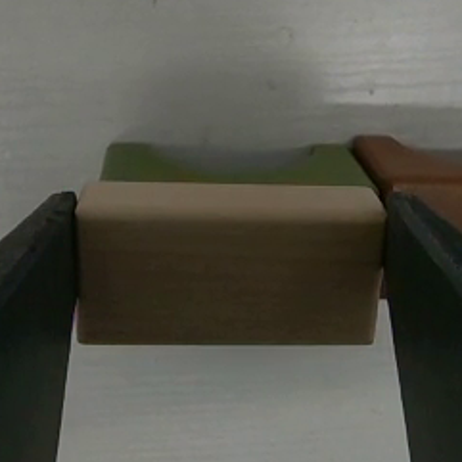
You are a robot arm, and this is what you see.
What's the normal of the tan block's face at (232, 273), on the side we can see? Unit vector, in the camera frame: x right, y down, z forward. x=0.05, y=0.43, z=-0.90
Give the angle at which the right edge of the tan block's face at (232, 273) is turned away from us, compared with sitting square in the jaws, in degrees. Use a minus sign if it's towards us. 4
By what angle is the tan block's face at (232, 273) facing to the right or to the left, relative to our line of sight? Right by 4 degrees
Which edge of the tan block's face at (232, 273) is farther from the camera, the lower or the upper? Lower
